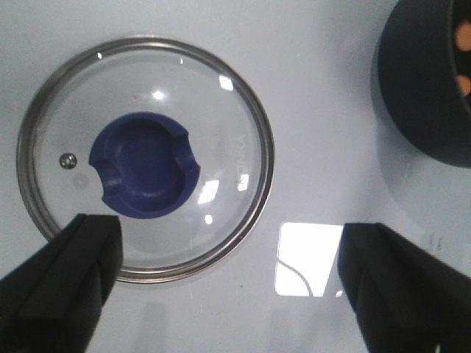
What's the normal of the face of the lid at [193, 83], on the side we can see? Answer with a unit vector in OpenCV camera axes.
(0.16, 0.06, -0.98)
